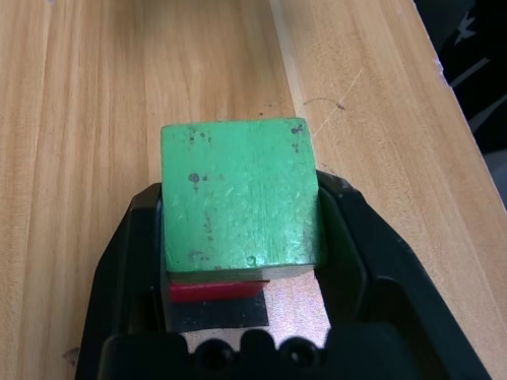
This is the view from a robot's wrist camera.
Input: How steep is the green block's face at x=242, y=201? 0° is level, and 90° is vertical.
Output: 10 deg
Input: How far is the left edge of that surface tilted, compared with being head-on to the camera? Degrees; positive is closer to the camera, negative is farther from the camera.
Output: 7
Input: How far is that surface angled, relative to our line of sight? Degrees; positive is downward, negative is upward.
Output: -11
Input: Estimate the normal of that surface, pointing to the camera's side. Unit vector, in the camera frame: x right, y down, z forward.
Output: x=0.14, y=-0.23, z=-0.96
